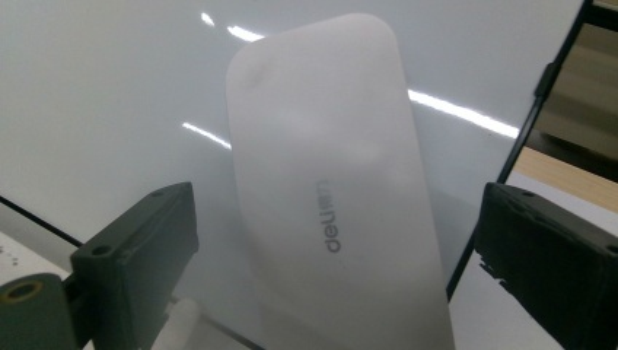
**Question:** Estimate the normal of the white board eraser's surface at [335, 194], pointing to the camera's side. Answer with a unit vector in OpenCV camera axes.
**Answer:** x=-0.19, y=-0.04, z=-0.98

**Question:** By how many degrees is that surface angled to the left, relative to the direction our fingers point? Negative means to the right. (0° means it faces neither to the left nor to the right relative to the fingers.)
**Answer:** 12

